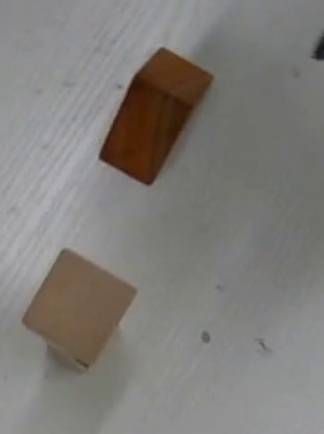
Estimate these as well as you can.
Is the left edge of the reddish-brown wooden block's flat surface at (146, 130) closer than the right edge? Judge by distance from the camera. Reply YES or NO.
NO
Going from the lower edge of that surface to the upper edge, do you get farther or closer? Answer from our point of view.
Closer
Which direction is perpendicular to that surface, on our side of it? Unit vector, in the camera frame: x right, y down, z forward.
(-0.26, 0.41, -0.87)
